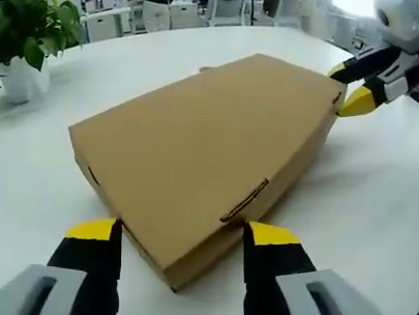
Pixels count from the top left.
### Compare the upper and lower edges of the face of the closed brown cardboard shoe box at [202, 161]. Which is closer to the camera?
Lower

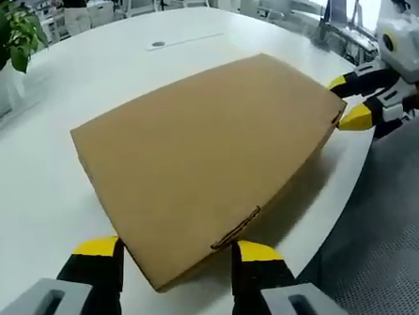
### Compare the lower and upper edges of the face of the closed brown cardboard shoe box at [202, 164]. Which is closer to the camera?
Lower

